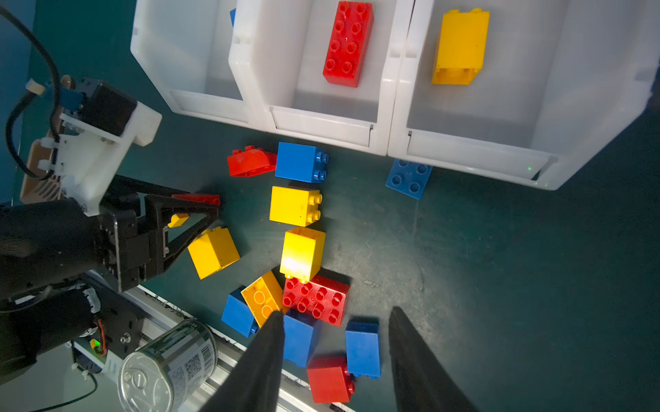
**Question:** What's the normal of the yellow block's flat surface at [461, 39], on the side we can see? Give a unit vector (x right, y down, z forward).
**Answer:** (-0.26, 0.07, -0.96)

